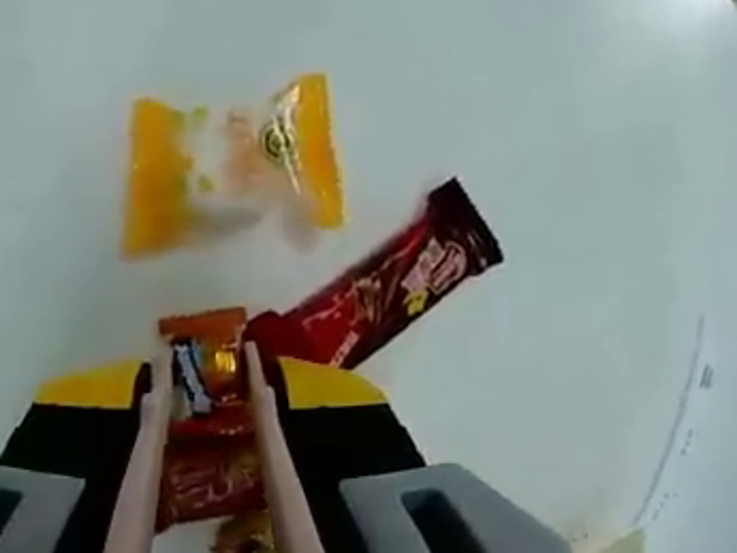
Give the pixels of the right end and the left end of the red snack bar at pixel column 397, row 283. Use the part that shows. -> column 482, row 212 and column 306, row 347
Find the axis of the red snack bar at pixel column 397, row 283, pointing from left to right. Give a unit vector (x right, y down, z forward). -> x=0.77, y=-0.55, z=0.31
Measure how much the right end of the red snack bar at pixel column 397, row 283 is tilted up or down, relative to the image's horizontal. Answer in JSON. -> {"direction": "up", "degrees": 38}
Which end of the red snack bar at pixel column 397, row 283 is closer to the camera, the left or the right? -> left
